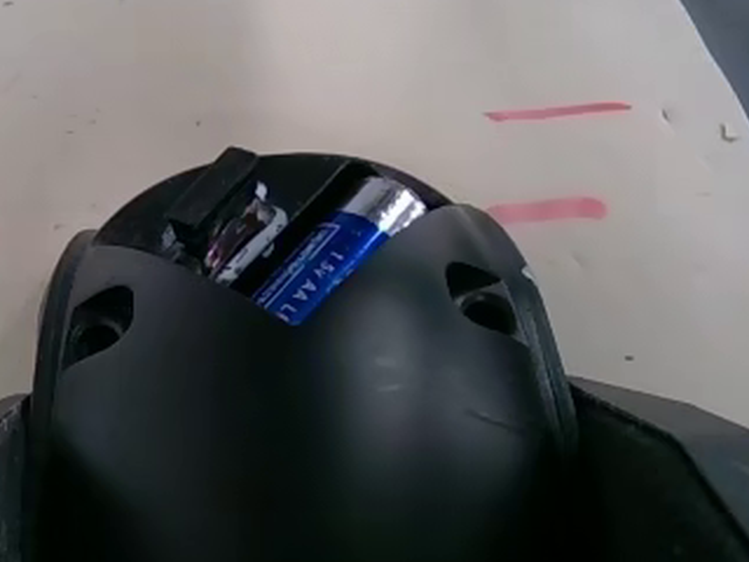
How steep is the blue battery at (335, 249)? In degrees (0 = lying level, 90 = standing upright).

11°

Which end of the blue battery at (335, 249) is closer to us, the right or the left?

left

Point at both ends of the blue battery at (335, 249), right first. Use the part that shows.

(403, 182) and (268, 314)

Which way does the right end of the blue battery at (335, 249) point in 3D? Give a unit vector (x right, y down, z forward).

(0.50, -0.54, 0.68)

